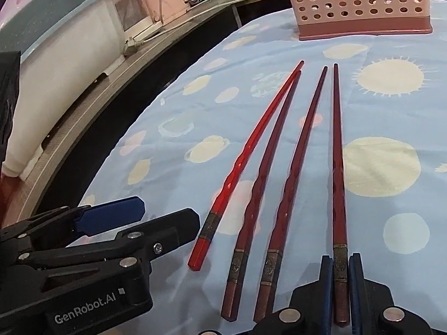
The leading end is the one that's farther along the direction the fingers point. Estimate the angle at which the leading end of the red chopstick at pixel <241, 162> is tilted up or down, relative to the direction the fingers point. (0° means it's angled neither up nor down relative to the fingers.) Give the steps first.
Ends: upper <303, 61>; lower <192, 270>
Axis, lower to upper (right, down, forward): [0.43, -0.76, 0.49]
Fingers: [0.42, -0.14, 0.89]
Result: 42 degrees up

